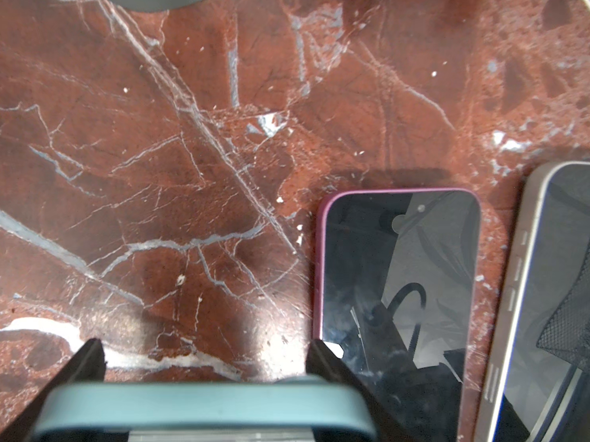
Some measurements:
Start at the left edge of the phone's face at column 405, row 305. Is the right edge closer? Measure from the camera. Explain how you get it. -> Normal (right, down, forward): [0.34, 0.18, -0.92]
Result: no
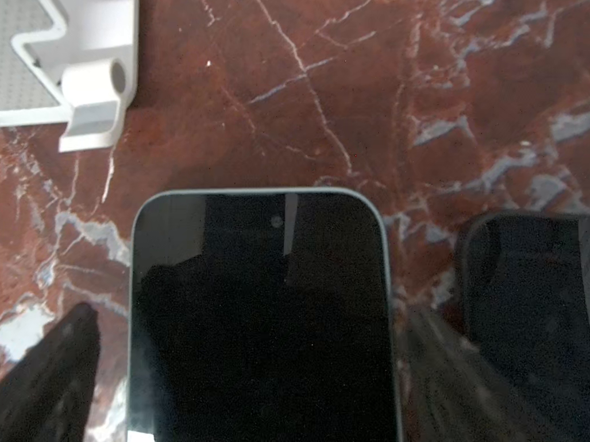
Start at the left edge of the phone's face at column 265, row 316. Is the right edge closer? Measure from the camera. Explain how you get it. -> Normal (right, down, forward): [-0.07, 0.13, -0.99]
Result: yes
